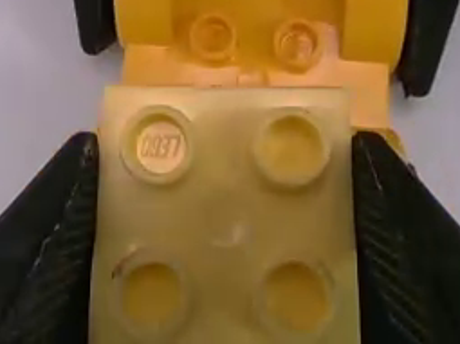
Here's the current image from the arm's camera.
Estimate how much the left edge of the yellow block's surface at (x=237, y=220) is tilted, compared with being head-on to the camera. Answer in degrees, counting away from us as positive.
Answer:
0
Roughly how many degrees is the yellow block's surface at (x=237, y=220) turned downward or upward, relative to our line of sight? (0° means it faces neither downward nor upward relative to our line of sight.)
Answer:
9 deg down.
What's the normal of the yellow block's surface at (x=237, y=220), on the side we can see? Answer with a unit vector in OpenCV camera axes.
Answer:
(-0.01, 0.09, -1.00)
